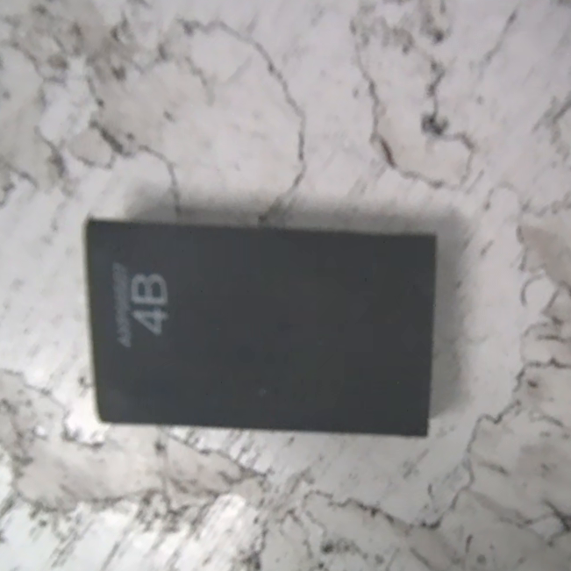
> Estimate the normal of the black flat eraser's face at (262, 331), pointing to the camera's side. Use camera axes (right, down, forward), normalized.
(-0.19, 0.07, -0.98)
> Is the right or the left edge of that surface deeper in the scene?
Left
